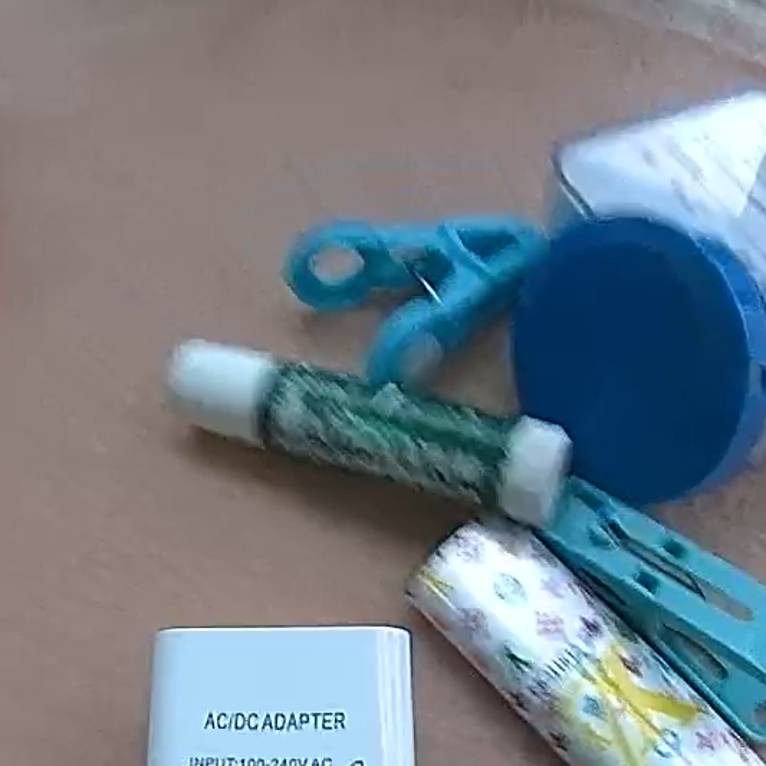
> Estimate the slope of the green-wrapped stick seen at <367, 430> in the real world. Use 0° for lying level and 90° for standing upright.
7°
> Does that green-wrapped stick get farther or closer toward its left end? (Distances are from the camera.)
farther
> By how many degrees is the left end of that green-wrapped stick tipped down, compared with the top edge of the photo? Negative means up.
-16
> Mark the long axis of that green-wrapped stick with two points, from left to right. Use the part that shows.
<165, 374> and <566, 492>
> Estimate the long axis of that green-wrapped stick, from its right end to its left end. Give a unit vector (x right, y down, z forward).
(-0.92, -0.25, 0.31)
